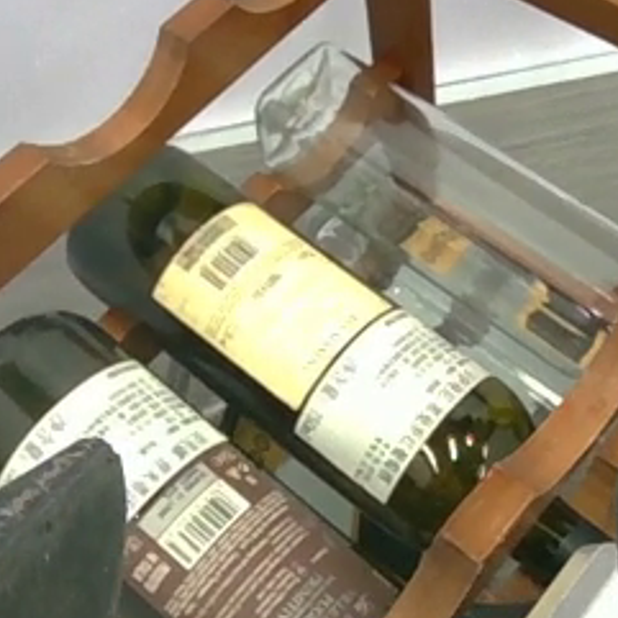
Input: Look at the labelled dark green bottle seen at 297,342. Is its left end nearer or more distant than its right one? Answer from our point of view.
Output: More distant.
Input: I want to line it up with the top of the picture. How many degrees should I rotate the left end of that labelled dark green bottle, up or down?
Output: Turn it 38° down.
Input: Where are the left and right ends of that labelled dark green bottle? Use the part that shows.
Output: 104,189 and 486,492
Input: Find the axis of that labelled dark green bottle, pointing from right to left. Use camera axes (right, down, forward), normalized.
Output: [-0.73, -0.57, 0.37]
